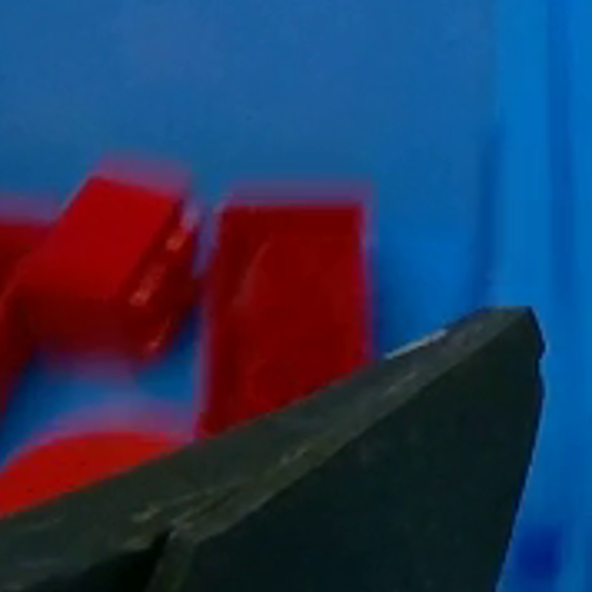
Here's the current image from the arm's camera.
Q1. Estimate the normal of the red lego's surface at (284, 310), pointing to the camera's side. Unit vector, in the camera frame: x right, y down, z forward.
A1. x=-0.09, y=-0.63, z=-0.77

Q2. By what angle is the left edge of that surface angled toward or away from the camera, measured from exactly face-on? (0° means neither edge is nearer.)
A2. away by 7 deg

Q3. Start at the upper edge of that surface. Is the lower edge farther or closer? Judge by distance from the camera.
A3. closer

